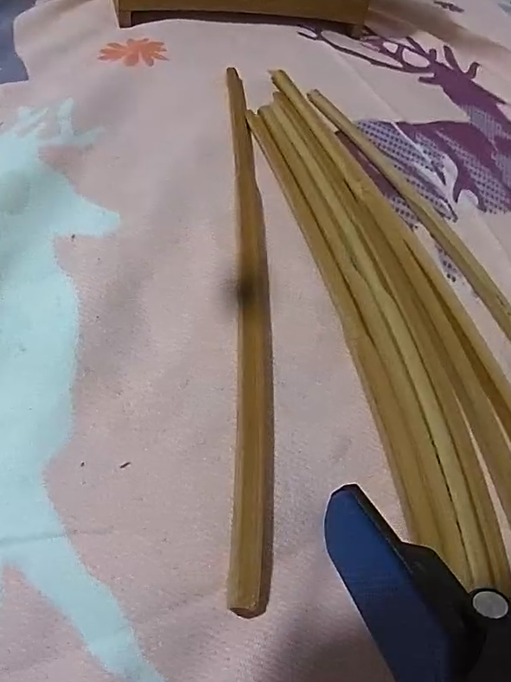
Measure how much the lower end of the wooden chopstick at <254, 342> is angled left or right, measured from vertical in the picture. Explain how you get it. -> Ends: lower <248, 616>; upper <233, 68>
Result: Right by 2 deg
